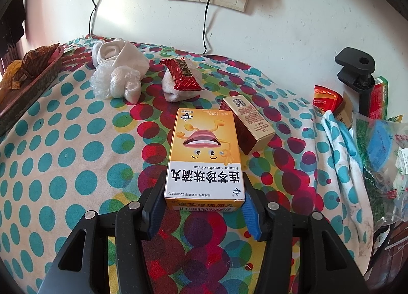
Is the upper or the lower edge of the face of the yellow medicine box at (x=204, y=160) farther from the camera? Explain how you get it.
Normal (right, down, forward): (0.04, -0.58, -0.81)
Result: the upper edge
